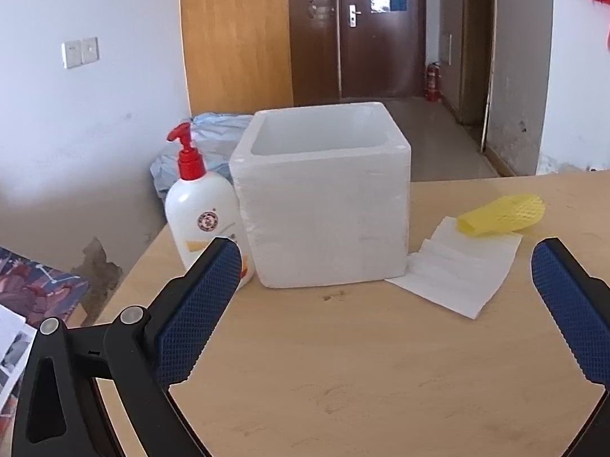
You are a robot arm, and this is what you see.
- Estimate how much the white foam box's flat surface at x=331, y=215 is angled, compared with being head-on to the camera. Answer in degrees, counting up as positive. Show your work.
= Normal (right, down, forward): (-0.03, 0.58, -0.82)
Result: -33
